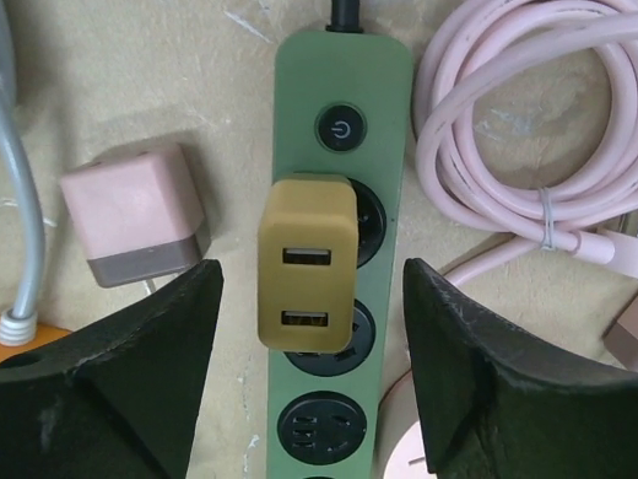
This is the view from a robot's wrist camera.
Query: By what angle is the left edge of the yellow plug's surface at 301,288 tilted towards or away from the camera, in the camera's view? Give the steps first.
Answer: Normal (right, down, forward): (0.00, 0.37, -0.93)
Result: away by 2°
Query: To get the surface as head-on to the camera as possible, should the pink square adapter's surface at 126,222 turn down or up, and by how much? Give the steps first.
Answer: Normal (right, down, forward): (0.02, 0.33, -0.94)
Result: turn it up by 18°
